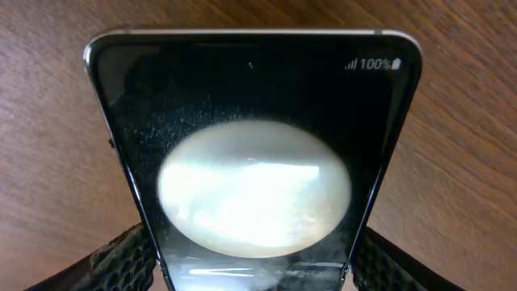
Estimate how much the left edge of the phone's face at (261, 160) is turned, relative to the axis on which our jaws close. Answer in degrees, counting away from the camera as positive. 0
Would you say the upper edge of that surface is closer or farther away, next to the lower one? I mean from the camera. Closer.
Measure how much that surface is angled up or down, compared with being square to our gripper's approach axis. 5° down.
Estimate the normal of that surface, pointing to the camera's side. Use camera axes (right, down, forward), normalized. (0.00, 0.51, -0.86)
